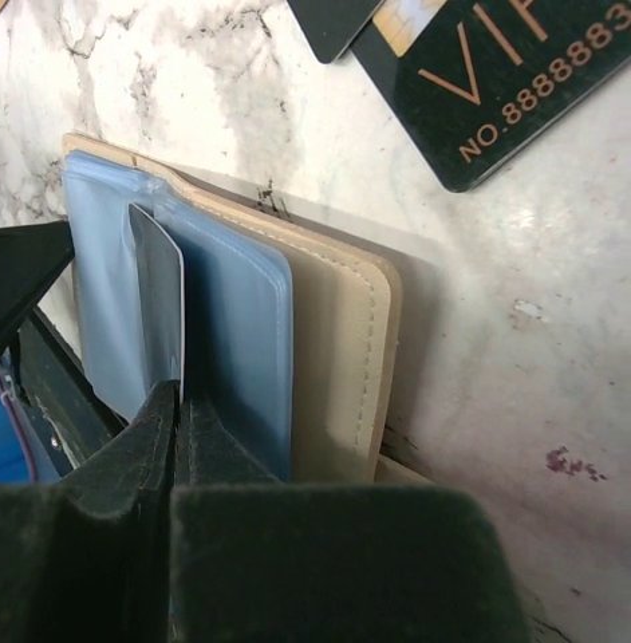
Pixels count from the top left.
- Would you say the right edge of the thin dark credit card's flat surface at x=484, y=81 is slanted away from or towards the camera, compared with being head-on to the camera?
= Towards
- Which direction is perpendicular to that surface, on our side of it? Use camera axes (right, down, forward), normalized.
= x=-0.72, y=0.27, z=-0.64
